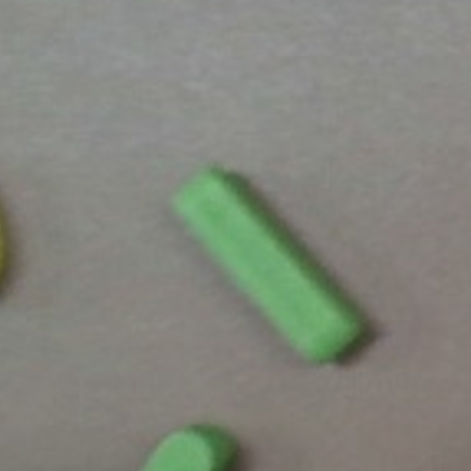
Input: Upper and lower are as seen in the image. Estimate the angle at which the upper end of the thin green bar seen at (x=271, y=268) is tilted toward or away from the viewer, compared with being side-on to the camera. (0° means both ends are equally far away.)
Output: 12 degrees away from the viewer.
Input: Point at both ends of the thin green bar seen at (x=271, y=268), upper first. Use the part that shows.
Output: (x=191, y=180) and (x=346, y=352)
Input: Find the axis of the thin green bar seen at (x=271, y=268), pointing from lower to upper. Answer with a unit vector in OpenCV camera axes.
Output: [-0.64, -0.73, 0.24]
